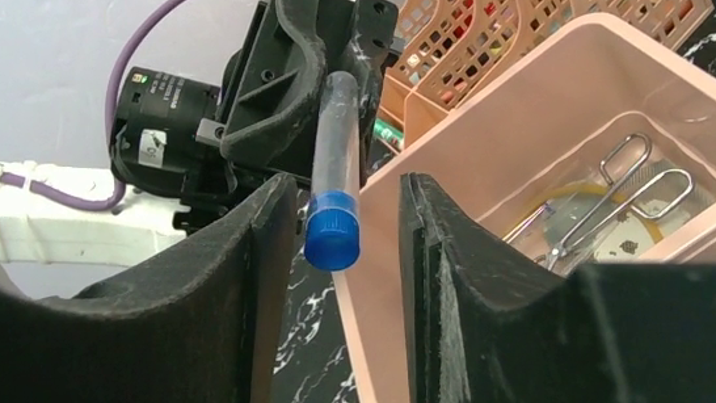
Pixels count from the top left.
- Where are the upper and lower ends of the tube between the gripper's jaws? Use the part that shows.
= x=341, y=71 and x=332, y=272
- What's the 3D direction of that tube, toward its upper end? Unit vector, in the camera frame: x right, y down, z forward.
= (0.00, -0.64, 0.77)
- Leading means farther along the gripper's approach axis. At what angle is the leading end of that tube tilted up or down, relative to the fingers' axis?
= 19° down
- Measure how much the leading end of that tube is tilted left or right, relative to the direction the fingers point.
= 1° left
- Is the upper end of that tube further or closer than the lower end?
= Further
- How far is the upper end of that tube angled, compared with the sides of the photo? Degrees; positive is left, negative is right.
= -3
